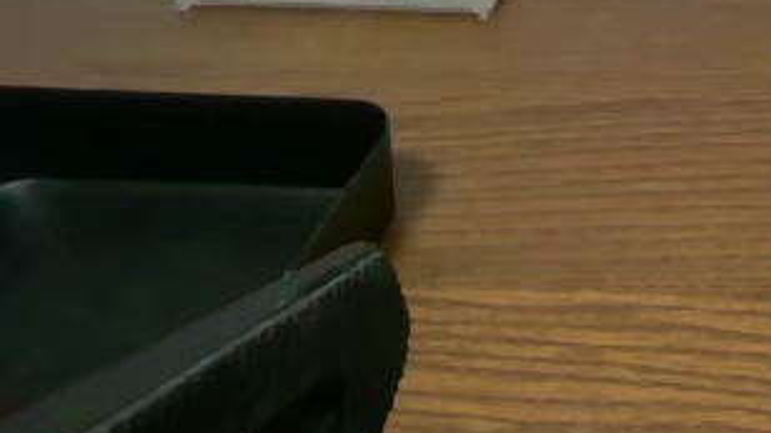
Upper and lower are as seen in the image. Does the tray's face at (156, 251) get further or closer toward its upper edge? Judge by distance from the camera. Further.
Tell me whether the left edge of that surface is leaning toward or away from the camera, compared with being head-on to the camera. Away from the camera.
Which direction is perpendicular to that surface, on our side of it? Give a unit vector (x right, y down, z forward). [-0.25, -0.71, -0.66]
